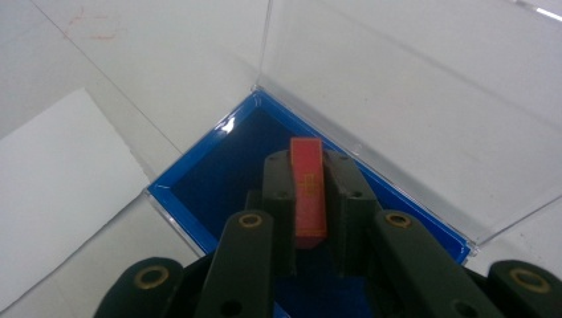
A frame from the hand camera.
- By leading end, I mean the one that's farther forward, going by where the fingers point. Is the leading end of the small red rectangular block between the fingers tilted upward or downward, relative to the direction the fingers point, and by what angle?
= 47 deg upward
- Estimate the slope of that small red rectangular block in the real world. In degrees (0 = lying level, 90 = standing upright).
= 1 deg
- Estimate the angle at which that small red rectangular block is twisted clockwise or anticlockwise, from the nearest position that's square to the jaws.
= 2 deg anticlockwise
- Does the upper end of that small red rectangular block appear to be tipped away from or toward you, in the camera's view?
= away from me
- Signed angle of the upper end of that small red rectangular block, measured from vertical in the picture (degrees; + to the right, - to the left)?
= -4
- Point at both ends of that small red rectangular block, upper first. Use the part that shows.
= (306,137) and (313,248)
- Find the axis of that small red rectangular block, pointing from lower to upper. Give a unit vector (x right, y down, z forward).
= (-0.02, -0.90, 0.43)
